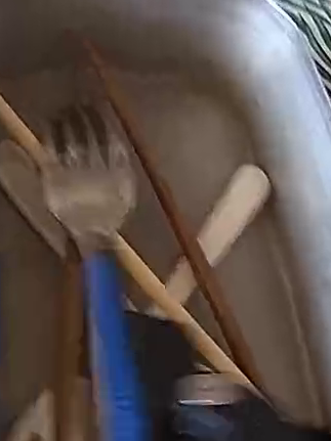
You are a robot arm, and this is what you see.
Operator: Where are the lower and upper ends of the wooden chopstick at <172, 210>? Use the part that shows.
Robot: <256, 385> and <83, 37>
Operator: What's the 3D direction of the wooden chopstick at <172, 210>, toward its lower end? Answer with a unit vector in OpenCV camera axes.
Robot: [0.42, 0.86, -0.29]
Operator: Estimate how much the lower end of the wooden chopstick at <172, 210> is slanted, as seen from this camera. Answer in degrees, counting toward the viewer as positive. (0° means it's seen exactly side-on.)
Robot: 19
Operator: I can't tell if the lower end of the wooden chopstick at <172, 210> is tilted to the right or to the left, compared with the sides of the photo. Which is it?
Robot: To the right.
